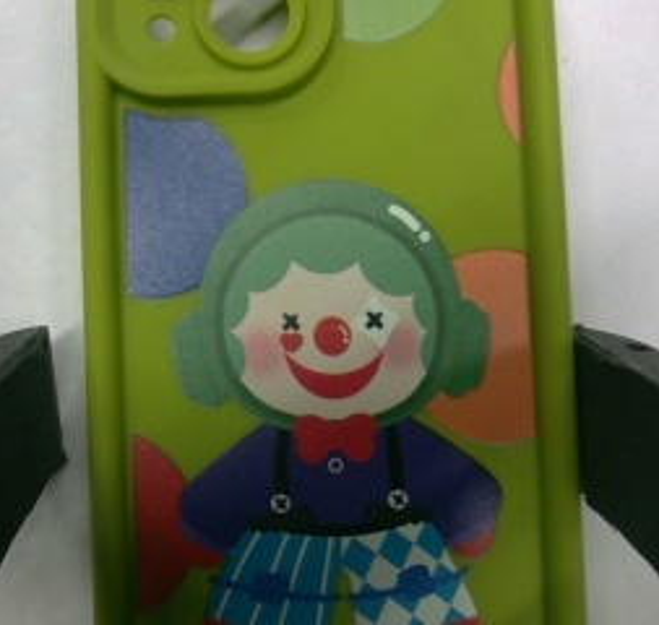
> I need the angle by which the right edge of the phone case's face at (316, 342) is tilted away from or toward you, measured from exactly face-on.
4 degrees away from me
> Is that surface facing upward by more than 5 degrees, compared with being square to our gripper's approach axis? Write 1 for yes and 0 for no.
1
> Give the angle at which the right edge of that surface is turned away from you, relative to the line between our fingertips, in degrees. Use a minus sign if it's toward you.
-2
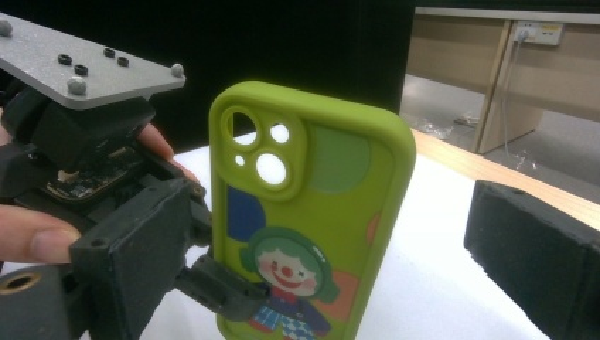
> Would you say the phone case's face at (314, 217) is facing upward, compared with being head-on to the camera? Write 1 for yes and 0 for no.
0
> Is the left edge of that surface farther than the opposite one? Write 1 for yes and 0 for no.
1
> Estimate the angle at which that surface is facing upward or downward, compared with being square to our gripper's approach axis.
12 degrees downward
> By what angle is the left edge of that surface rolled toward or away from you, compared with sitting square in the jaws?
22 degrees away from me
